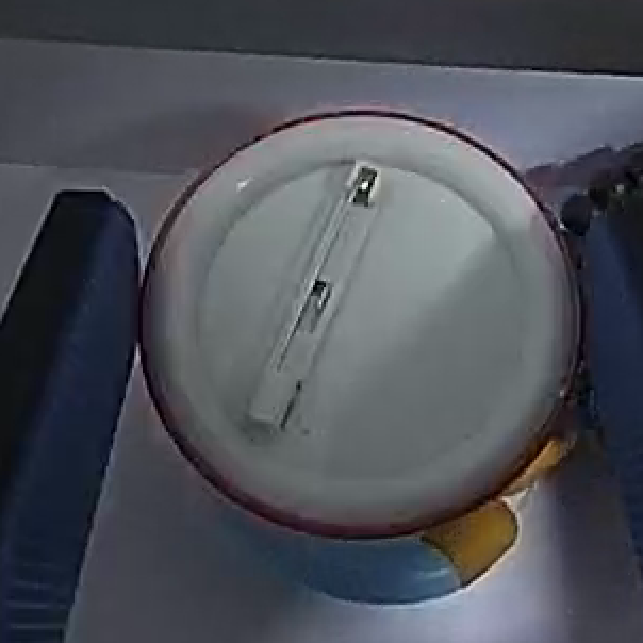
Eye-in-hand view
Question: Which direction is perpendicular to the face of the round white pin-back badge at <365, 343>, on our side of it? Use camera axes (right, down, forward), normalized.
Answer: [-0.03, -0.16, -0.99]

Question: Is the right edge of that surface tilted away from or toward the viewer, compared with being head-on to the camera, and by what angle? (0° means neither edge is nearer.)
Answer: 0°

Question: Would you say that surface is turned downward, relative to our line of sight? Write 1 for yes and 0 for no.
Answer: 0

